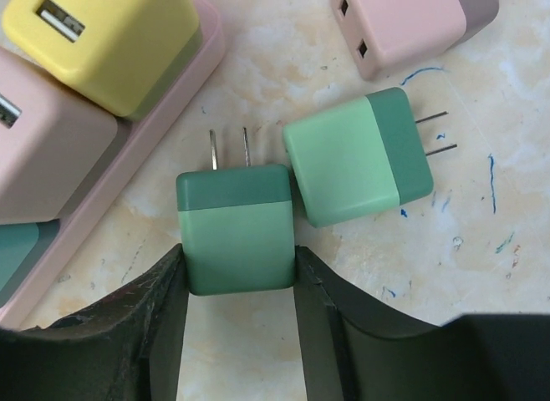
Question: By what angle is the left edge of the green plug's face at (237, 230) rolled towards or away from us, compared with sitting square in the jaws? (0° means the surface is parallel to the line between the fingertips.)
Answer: Towards us by 1 degree

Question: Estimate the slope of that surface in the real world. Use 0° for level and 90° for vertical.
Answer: 4 degrees

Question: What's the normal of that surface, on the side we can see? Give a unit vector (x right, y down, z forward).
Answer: [0.07, 0.06, -1.00]

